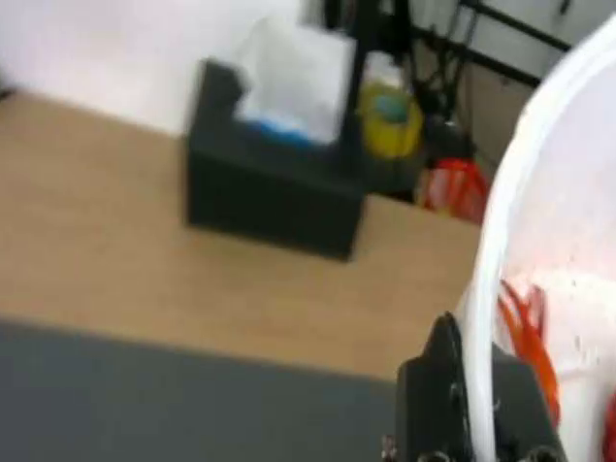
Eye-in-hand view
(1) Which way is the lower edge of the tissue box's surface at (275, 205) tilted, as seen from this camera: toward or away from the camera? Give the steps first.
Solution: Normal (right, down, forward): x=-0.08, y=0.66, z=-0.74
Result: away
